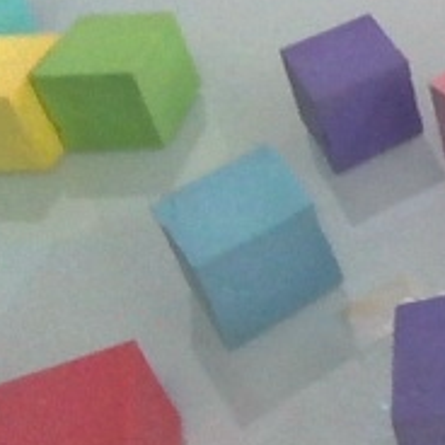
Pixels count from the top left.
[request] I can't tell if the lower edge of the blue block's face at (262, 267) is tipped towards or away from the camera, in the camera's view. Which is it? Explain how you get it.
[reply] Normal (right, down, forward): x=0.36, y=0.55, z=-0.75
Result: Away from the camera
